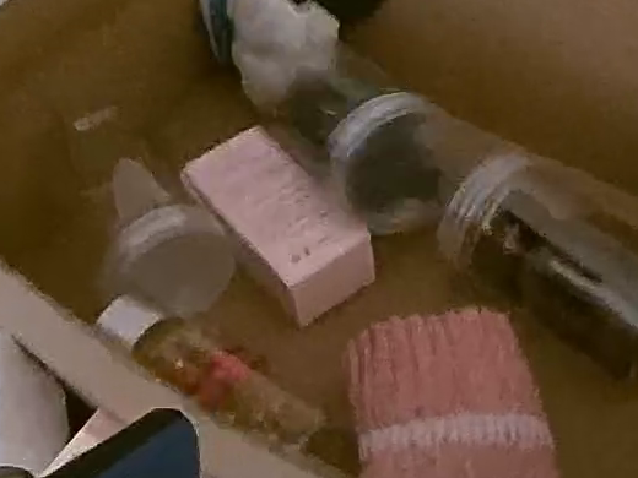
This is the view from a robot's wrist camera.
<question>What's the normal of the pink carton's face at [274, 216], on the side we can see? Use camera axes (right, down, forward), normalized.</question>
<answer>(-0.09, -0.62, -0.78)</answer>
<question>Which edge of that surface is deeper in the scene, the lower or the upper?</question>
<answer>Upper</answer>
